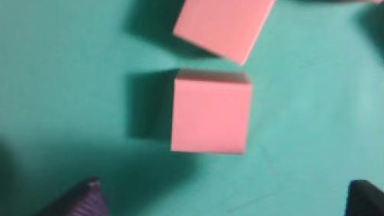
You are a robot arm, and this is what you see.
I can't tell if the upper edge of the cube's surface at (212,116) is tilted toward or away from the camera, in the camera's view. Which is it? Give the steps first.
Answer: Normal (right, down, forward): [-0.06, 0.29, -0.96]
Result: Toward the camera
